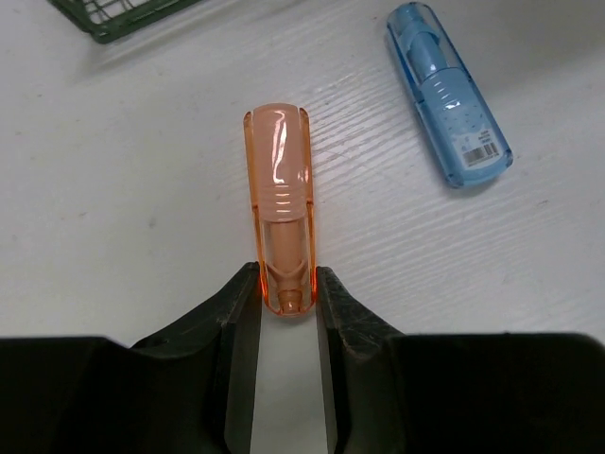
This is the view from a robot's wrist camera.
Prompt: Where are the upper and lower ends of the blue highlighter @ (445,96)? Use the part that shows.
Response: (401,5) and (486,182)

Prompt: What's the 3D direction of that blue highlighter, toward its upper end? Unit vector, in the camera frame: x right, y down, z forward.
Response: [-0.35, -0.92, 0.17]

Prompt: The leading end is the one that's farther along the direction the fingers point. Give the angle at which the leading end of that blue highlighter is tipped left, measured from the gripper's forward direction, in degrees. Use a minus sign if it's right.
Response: 23

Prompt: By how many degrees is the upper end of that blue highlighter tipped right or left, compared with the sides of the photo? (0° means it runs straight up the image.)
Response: Left by 26°

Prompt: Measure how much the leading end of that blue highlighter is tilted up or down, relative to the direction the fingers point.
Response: Up by 30°

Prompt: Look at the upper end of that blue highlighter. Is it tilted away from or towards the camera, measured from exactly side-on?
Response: Away

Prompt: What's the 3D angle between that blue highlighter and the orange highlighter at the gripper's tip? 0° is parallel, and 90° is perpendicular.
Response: 18°

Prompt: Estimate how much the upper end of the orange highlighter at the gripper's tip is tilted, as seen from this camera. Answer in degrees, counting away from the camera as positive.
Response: 5

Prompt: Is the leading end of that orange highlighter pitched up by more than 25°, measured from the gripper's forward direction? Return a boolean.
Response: True

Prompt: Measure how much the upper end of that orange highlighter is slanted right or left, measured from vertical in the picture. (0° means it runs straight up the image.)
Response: Left by 4°

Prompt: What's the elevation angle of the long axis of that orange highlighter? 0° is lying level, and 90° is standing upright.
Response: 5°

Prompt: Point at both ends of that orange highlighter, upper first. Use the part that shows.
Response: (275,103) and (291,316)

